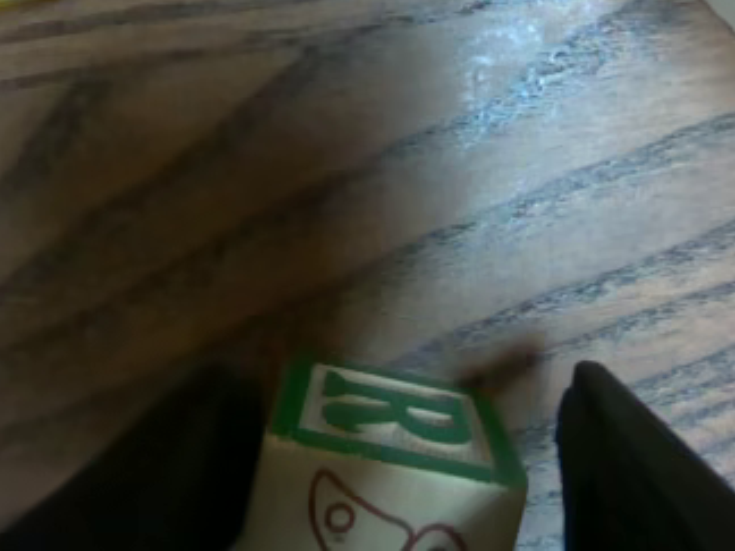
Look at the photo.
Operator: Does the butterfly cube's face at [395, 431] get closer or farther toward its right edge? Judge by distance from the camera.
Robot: Farther
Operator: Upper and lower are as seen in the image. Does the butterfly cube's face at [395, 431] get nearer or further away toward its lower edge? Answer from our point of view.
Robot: Nearer
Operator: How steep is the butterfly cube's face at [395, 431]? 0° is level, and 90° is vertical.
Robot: 90°
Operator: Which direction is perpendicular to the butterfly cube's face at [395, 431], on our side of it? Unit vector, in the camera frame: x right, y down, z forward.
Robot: x=0.21, y=-0.96, z=-0.19
